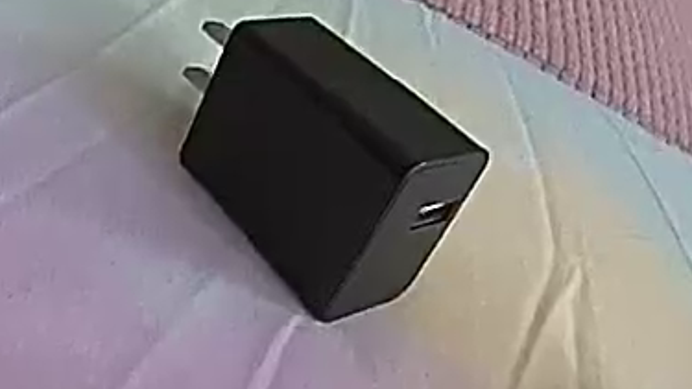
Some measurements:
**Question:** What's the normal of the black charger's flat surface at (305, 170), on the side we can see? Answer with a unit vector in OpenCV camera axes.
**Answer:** (-0.61, 0.10, -0.79)

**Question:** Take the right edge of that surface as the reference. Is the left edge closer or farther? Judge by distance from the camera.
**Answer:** farther

